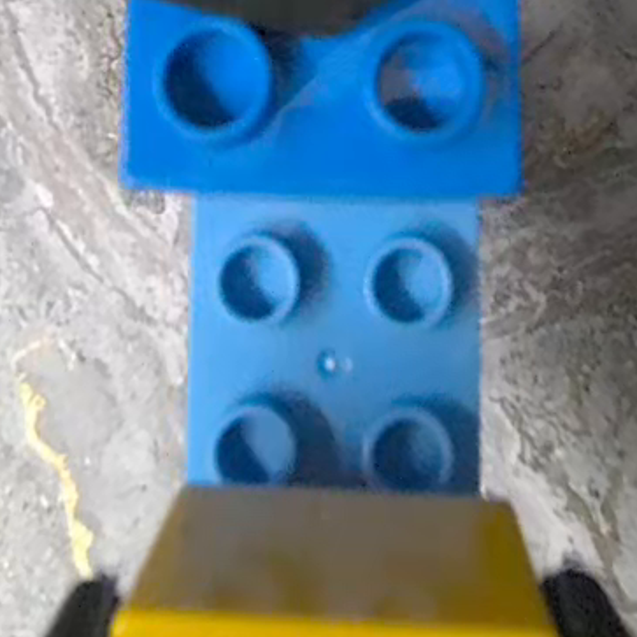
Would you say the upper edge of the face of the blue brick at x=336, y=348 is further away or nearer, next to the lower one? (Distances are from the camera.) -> nearer
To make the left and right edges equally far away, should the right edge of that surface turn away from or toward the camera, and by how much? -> turn it 2 degrees away from the camera
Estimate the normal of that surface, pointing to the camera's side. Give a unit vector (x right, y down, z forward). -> [-0.05, 0.24, -0.97]
